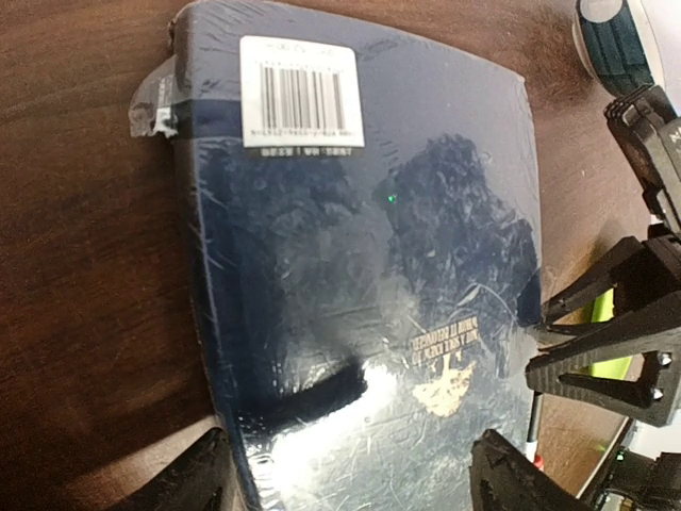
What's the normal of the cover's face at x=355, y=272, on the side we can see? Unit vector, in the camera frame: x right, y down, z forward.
x=0.49, y=0.04, z=-0.87
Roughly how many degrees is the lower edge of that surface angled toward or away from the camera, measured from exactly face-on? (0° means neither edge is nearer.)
6 degrees away
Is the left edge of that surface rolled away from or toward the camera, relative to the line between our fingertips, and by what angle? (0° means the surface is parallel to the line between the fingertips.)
32 degrees toward
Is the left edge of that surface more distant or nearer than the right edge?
nearer
